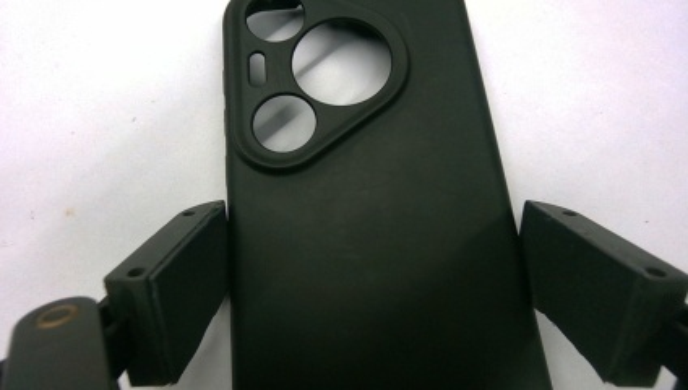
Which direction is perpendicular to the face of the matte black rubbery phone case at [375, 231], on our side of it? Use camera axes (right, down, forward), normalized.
(0.00, -0.21, -0.98)
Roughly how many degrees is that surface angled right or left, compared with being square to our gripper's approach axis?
0°
